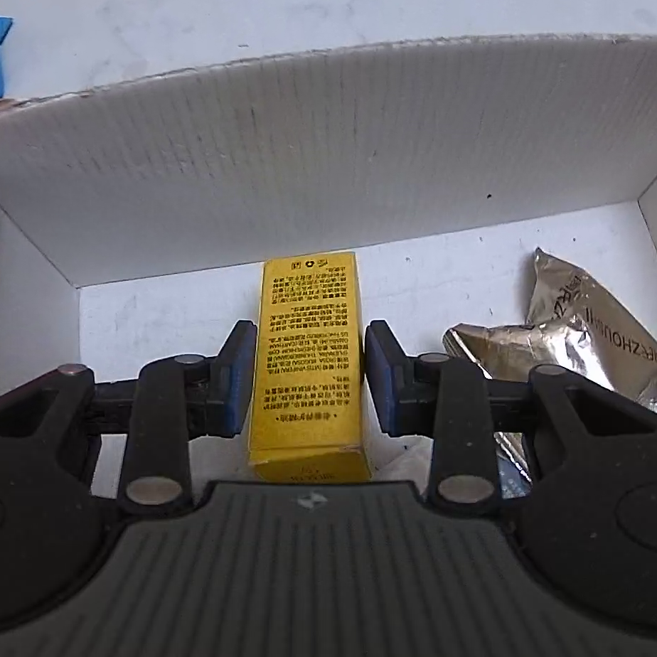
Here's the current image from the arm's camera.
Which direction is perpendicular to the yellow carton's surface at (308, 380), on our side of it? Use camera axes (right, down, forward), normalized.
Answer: [-0.10, -0.65, -0.76]
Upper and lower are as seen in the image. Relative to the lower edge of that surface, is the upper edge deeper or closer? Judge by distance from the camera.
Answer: deeper
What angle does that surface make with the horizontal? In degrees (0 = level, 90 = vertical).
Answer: 25°
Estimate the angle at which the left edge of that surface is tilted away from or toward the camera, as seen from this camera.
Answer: 9° away
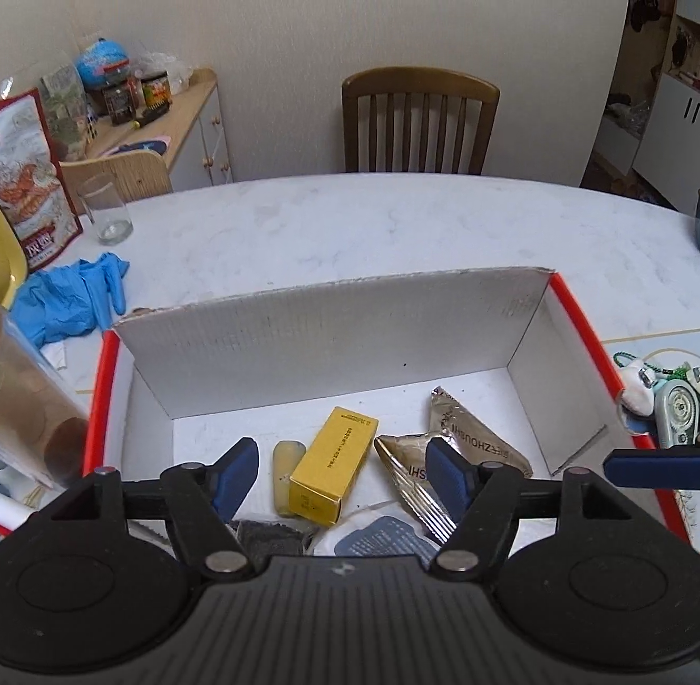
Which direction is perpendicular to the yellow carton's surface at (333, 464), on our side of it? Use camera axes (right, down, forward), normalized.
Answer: [0.23, -0.78, -0.58]
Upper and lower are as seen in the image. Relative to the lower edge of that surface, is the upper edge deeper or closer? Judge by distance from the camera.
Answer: deeper
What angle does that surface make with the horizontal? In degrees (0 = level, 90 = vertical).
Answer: 19°
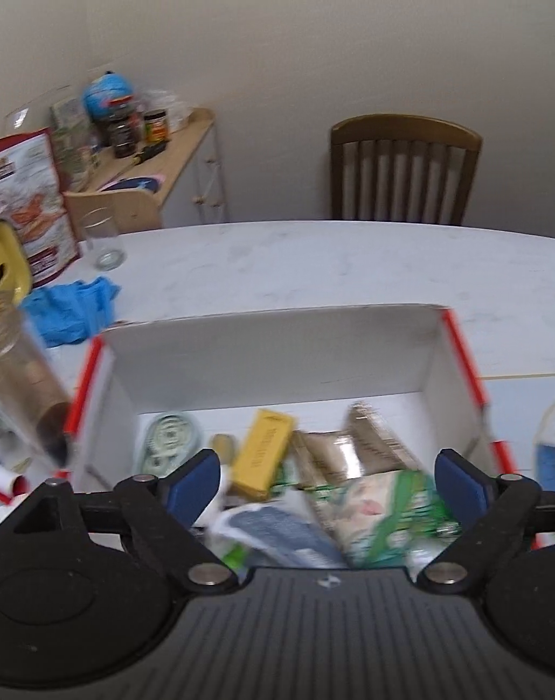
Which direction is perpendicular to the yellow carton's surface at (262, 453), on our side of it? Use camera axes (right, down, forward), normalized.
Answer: [-0.03, -0.67, -0.74]
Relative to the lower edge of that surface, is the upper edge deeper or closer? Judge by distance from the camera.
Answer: deeper
